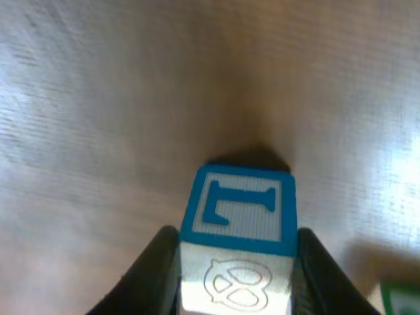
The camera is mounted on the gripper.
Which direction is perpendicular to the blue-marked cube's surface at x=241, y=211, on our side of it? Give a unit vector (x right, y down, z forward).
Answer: [0.02, -0.82, -0.57]
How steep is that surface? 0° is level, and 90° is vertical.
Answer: 86 degrees
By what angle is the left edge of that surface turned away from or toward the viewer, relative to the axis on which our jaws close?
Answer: Toward the viewer by 3 degrees
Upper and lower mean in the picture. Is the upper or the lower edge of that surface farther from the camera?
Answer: The upper edge
